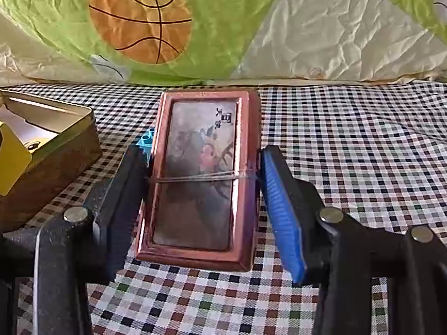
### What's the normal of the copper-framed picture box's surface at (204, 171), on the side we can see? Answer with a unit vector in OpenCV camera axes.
[-0.13, -0.32, -0.94]

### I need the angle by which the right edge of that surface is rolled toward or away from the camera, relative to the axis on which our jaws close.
11° toward

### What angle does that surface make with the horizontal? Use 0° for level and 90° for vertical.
35°

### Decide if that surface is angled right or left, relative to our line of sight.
Left

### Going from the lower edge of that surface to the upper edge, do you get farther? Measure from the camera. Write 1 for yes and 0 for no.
1

